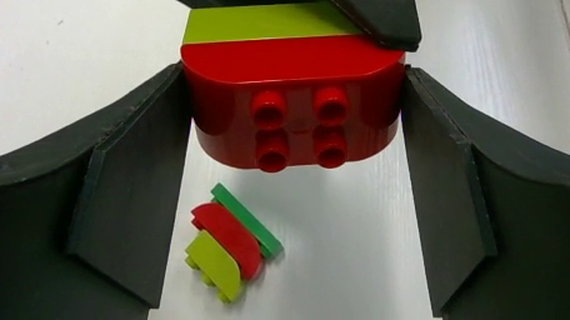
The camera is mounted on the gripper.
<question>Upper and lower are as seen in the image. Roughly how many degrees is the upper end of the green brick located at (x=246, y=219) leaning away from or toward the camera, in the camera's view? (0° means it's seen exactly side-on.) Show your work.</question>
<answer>Ends: upper (x=214, y=186); lower (x=279, y=253)
Axis, lower to upper (right, down, forward): [-0.72, -0.66, 0.22]
Result: 11 degrees away</answer>
